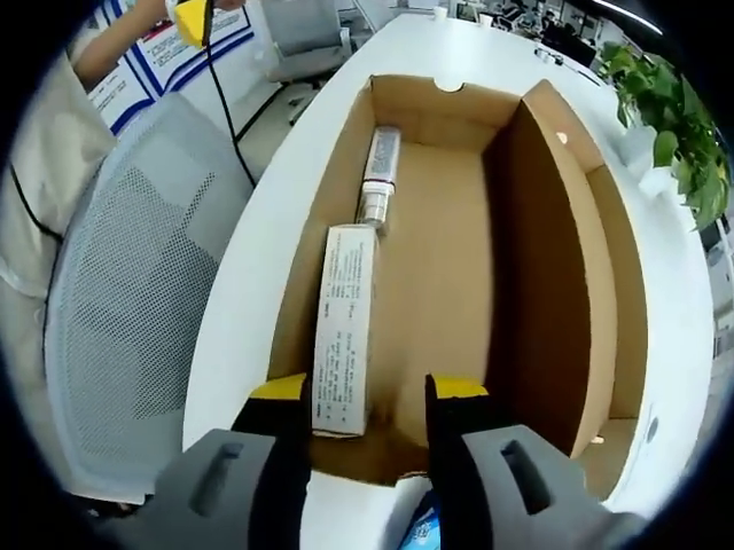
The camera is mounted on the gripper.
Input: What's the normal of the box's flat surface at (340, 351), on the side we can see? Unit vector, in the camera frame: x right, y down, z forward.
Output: [-0.07, -0.33, -0.94]
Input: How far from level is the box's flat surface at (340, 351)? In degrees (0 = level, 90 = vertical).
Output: 3 deg
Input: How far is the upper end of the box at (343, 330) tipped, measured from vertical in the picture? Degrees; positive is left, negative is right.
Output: -5
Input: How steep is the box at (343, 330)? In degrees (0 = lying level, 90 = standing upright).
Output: 1 deg
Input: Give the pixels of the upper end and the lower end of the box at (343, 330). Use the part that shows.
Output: (353, 224) and (336, 435)
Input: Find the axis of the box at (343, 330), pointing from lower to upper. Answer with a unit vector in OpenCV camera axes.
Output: [0.07, -0.95, 0.32]
